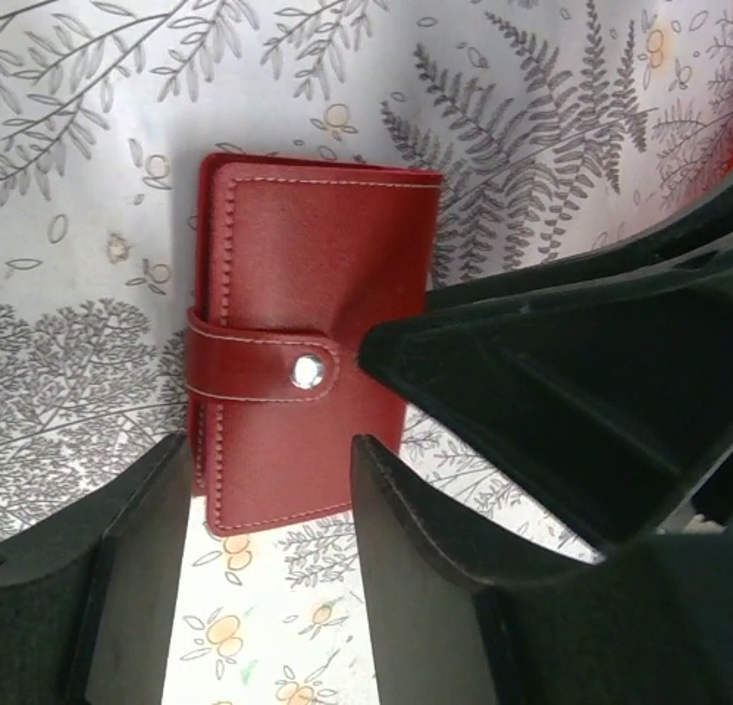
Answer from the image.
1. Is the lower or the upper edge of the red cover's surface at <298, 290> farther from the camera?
the lower edge
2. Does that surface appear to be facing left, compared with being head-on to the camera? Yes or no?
no
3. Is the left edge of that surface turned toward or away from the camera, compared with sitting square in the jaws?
toward the camera
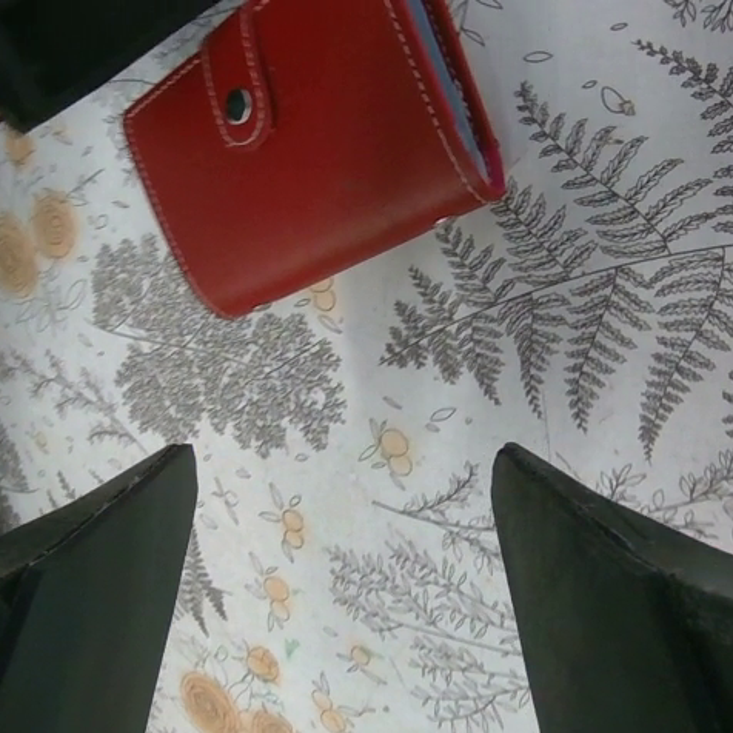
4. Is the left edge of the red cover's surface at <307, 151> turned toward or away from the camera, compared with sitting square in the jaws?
away from the camera
